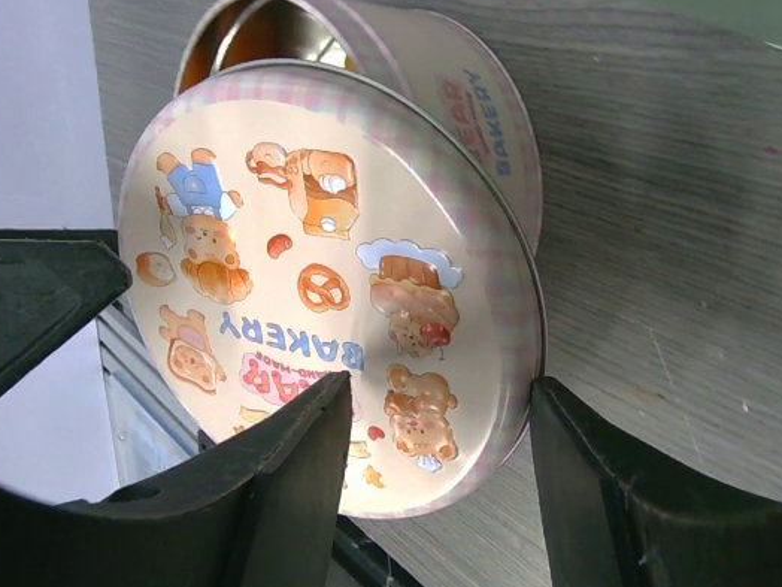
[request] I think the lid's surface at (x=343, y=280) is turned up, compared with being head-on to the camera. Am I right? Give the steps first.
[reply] Normal (right, down, forward): [-0.47, 0.37, -0.80]
Result: Nope.
